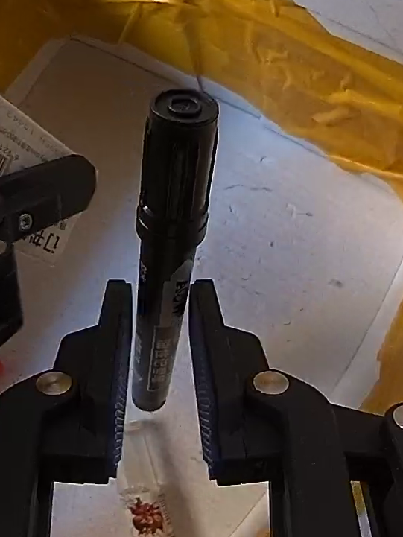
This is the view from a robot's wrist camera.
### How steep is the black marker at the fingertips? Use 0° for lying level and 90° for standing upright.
53°.

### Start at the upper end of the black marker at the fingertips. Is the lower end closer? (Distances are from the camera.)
No.

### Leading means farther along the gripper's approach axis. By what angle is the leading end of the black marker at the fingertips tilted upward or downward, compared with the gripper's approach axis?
68° down.

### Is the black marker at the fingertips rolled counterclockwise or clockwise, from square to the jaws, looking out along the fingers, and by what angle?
3° CW.

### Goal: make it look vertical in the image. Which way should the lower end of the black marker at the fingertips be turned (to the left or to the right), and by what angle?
Turn it 7° right.

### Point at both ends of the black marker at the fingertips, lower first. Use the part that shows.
column 148, row 411 and column 186, row 88

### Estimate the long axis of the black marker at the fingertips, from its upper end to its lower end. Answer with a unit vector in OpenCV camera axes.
(-0.13, 0.66, 0.74)

